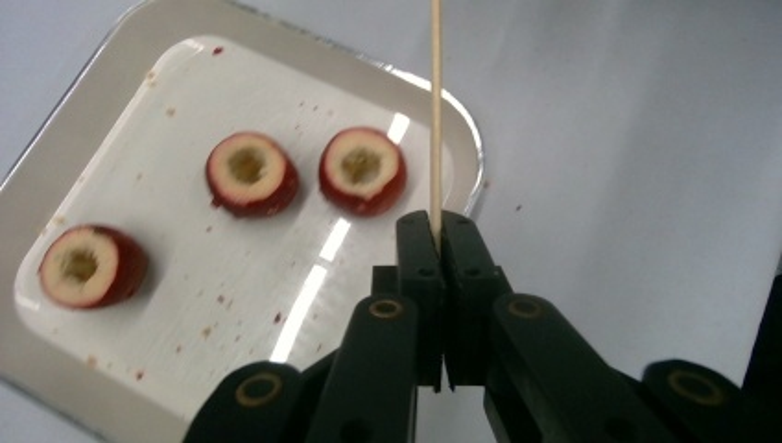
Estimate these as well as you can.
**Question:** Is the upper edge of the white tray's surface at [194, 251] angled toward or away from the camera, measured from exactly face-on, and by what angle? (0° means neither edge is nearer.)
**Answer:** 9° away

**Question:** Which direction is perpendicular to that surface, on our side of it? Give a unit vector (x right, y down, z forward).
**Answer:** x=-0.03, y=-0.20, z=-0.98

